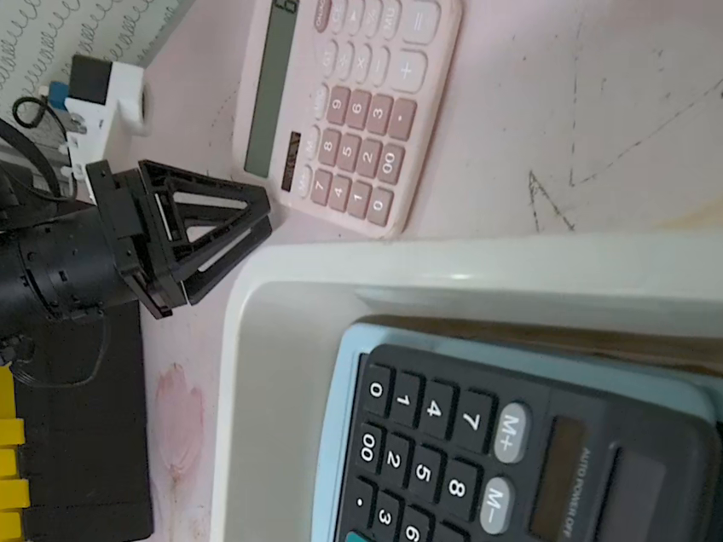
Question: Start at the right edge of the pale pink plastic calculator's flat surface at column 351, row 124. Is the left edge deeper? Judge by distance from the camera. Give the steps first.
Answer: Normal (right, down, forward): x=-0.64, y=-0.12, z=-0.76
Result: yes

